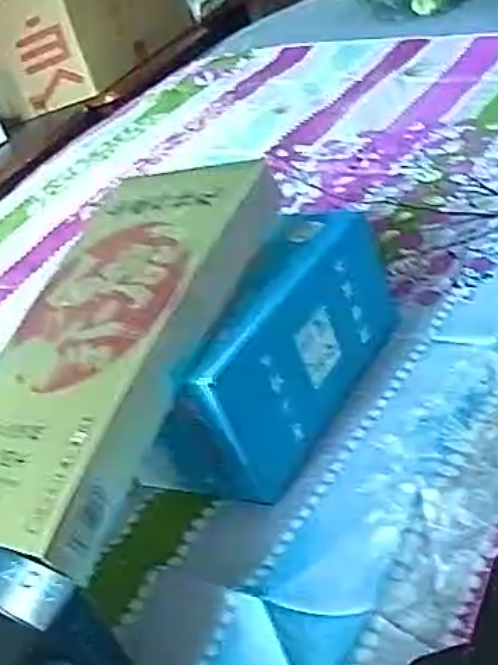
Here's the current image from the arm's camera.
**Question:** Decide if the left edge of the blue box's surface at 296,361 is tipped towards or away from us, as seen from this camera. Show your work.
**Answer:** Normal (right, down, forward): (0.76, -0.01, -0.65)
Result: Towards

